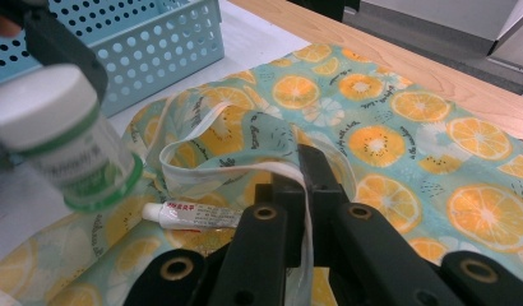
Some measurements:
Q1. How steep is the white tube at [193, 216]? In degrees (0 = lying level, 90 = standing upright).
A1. 0°.

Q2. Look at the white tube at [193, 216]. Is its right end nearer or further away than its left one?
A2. Nearer.

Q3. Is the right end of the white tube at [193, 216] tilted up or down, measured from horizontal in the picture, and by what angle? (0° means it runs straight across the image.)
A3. 4° down.

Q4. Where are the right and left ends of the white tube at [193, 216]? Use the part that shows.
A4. [241, 220] and [142, 212]

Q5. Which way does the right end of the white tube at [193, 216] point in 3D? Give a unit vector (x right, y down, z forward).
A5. [0.98, 0.03, -0.20]

